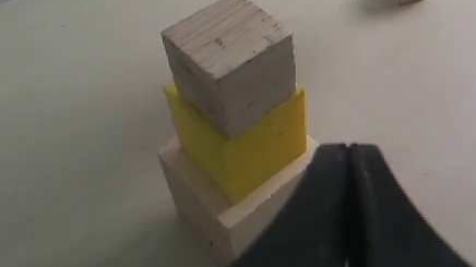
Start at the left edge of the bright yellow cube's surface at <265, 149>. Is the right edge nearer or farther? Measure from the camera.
Farther.
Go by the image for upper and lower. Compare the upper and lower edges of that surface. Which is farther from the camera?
Lower.
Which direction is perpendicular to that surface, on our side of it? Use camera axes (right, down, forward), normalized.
[0.56, 0.61, -0.56]
